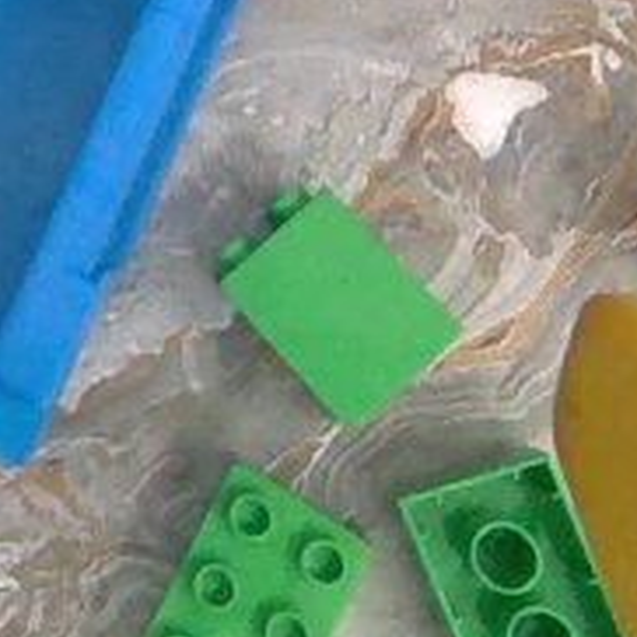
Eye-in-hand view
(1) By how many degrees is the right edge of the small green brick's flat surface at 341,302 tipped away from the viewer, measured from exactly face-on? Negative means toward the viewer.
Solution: 4
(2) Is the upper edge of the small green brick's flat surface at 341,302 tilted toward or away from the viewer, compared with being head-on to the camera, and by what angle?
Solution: 1° toward
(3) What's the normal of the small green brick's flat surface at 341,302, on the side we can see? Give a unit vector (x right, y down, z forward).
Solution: x=0.05, y=0.03, z=-1.00
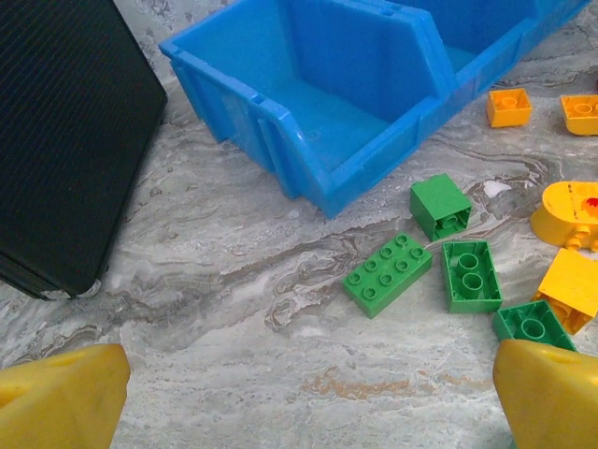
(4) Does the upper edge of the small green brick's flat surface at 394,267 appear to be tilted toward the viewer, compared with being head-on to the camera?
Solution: no
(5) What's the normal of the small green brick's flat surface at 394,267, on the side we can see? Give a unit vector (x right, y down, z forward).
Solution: x=-0.22, y=-0.58, z=-0.78
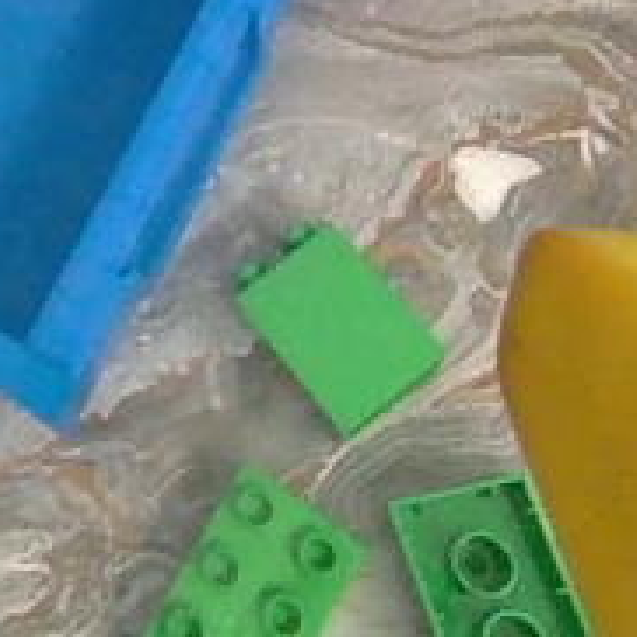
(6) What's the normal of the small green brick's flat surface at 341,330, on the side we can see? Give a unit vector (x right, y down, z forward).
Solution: x=-0.01, y=-0.12, z=-0.99
